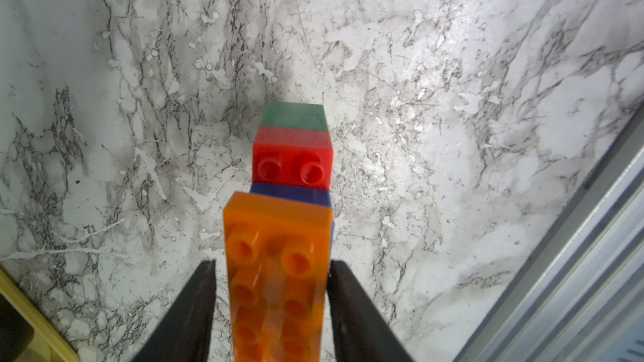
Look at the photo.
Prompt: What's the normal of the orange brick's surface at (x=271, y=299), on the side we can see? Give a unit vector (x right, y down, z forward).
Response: (0.06, 0.43, -0.90)

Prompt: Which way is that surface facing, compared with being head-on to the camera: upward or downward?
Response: down

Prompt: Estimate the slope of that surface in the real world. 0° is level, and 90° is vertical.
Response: 7 deg

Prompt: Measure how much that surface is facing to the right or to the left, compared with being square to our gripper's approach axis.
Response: left by 7 deg

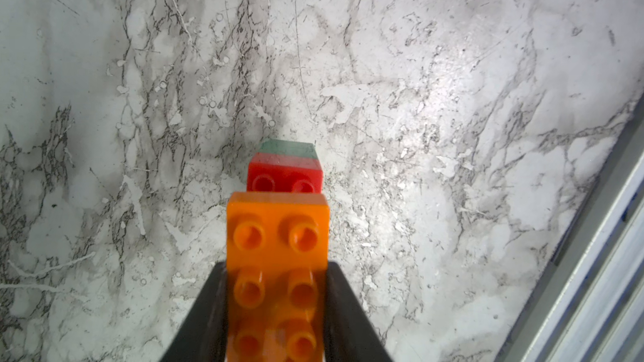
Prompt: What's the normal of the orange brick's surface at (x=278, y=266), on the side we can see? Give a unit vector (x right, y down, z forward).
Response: (0.14, 0.22, -0.96)

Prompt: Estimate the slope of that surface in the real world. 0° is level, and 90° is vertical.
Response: 7 deg

